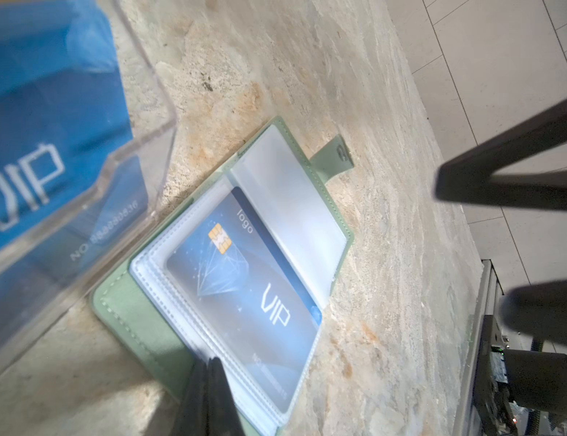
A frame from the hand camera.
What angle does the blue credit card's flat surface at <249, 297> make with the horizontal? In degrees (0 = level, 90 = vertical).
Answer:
2°
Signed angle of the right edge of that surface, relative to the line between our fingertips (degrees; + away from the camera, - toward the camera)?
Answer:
33
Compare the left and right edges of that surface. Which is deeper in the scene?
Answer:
the right edge
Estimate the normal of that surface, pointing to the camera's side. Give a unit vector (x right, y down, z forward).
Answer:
(0.77, -0.23, -0.60)
